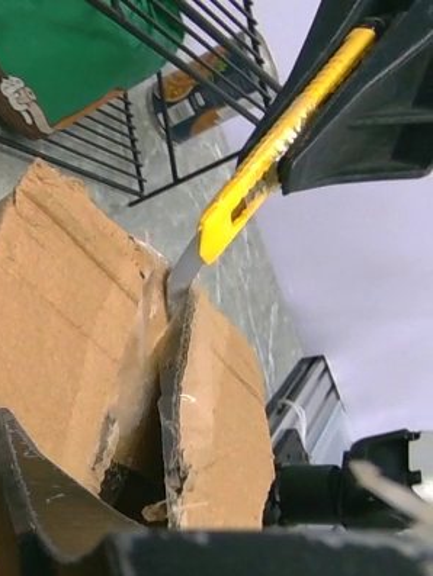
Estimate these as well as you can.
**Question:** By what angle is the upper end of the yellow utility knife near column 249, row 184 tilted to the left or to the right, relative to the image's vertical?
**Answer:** Right by 36°.

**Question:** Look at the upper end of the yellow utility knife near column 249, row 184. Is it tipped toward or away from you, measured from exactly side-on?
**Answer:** Away.

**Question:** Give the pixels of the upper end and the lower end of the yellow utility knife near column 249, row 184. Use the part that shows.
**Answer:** column 365, row 25 and column 159, row 308

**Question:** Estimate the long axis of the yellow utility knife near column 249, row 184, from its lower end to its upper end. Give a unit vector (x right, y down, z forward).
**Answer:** x=0.53, y=-0.79, z=0.31

